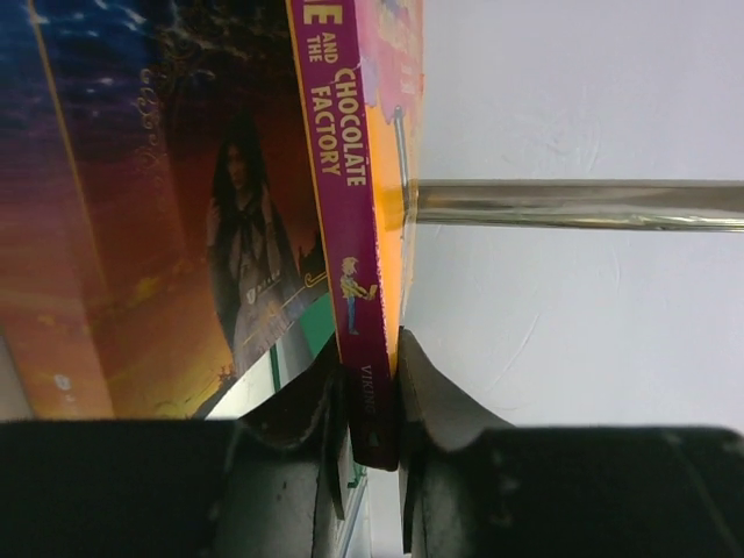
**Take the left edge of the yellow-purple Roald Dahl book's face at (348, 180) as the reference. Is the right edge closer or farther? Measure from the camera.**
Closer.

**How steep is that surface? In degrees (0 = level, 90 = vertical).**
81 deg.

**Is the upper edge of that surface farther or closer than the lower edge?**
Closer.

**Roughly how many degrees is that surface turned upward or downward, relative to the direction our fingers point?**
Up by 24 deg.

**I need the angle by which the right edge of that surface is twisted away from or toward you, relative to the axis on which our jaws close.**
Toward by 5 deg.

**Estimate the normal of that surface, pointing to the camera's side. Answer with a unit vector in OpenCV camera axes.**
[-0.11, 0.43, -0.89]

